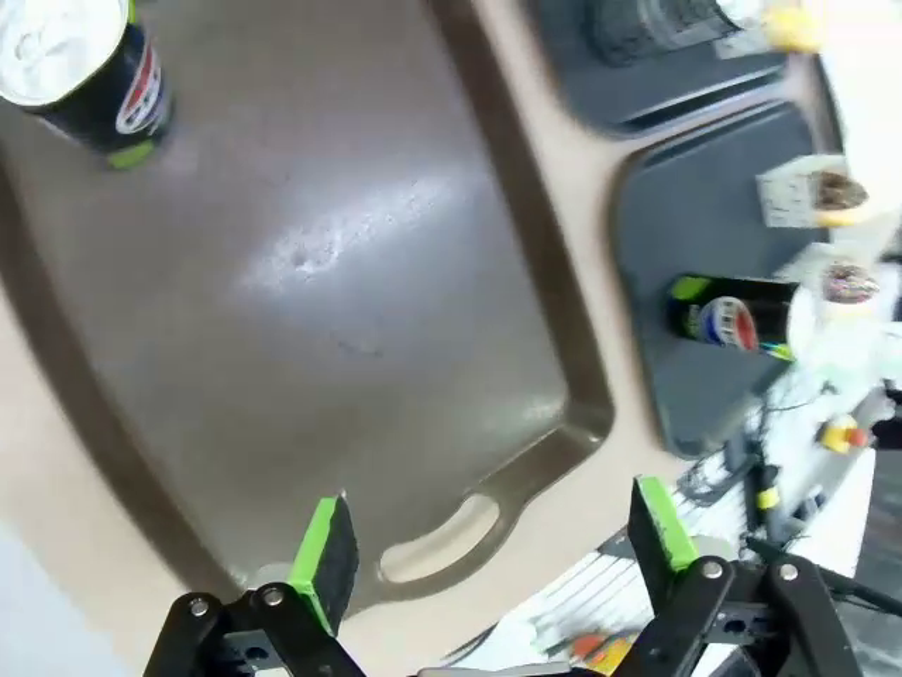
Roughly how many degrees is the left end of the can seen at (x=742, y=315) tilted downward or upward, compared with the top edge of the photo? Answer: Up by 8°
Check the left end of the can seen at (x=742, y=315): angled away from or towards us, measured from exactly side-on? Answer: Away
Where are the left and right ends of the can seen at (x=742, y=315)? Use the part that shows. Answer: (x=666, y=305) and (x=816, y=326)
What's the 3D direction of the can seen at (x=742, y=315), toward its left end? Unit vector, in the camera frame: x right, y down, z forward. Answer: (-0.42, -0.13, 0.90)
